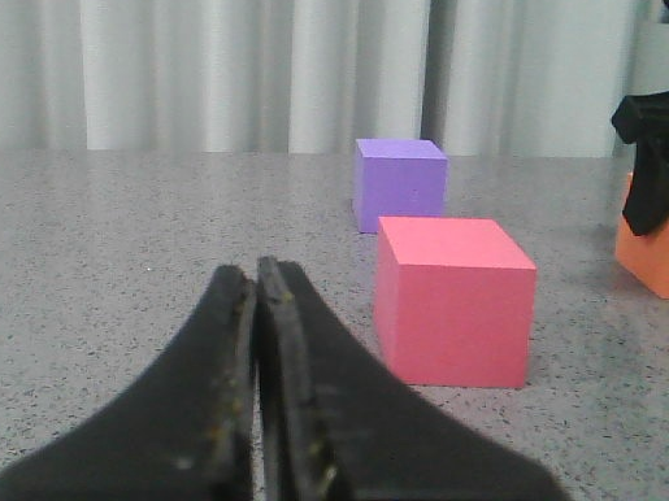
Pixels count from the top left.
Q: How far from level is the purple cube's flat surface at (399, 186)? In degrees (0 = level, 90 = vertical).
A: 88 deg
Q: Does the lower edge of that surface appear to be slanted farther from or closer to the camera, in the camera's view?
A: farther
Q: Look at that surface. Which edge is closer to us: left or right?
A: left
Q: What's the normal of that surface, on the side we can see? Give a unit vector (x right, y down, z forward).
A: x=0.08, y=0.43, z=-0.90
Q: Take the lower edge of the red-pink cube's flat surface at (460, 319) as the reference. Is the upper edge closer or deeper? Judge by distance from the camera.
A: closer
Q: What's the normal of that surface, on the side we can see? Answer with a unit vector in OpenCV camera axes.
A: x=0.04, y=0.41, z=-0.91
